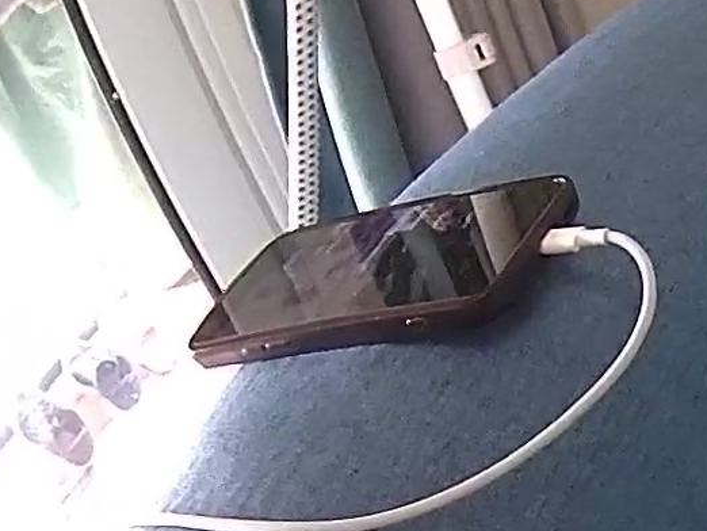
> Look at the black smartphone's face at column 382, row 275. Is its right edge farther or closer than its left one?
closer
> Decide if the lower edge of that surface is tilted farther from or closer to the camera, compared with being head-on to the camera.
closer to the camera
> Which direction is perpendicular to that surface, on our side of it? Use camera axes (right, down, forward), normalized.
x=-0.47, y=-0.79, z=-0.40
